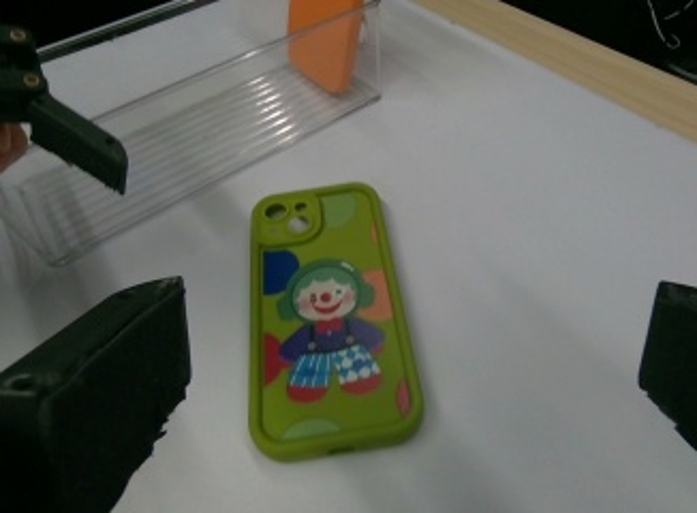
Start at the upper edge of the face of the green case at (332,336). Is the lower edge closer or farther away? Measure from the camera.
closer

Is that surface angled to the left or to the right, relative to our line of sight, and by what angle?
left by 9°

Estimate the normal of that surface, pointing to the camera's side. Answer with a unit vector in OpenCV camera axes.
(-0.10, -0.61, -0.79)

